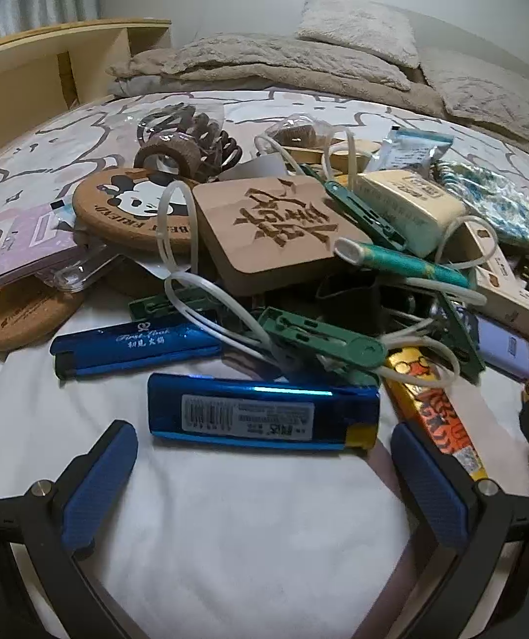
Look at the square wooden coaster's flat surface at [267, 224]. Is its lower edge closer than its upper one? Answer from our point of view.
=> yes
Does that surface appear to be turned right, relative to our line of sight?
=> yes
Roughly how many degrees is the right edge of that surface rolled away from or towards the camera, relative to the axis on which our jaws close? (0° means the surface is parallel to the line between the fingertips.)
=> away by 10°
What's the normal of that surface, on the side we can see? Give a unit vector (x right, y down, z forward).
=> (0.20, -0.54, -0.82)
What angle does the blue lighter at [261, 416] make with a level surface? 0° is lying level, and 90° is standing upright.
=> 1°
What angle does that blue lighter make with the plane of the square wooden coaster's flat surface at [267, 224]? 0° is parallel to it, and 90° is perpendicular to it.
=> 10°
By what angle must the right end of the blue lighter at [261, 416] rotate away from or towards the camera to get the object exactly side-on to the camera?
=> turn it towards the camera by 1°
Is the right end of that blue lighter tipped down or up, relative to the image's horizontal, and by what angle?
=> down by 4°
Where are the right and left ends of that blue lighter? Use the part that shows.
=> [378, 420] and [145, 404]
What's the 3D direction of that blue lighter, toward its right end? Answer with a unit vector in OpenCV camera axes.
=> (1.00, 0.07, 0.00)
